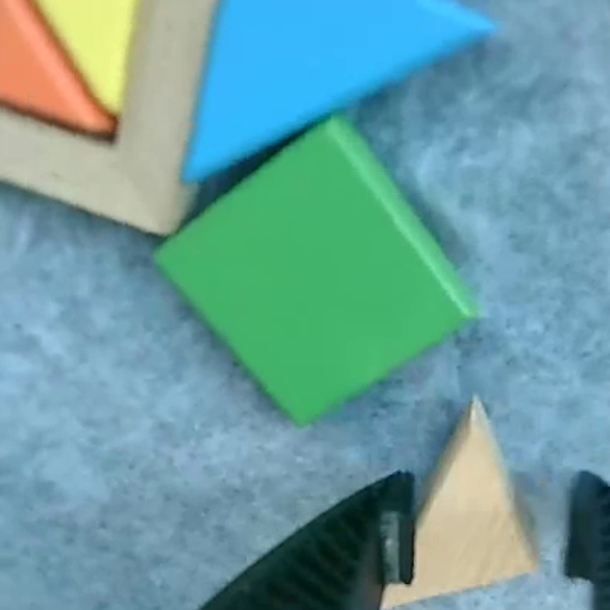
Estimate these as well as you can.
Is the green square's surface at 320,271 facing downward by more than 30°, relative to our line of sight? No.
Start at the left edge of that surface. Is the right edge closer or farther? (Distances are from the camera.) Closer.
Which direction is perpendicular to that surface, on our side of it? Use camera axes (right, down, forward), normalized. (-0.25, 0.34, -0.91)
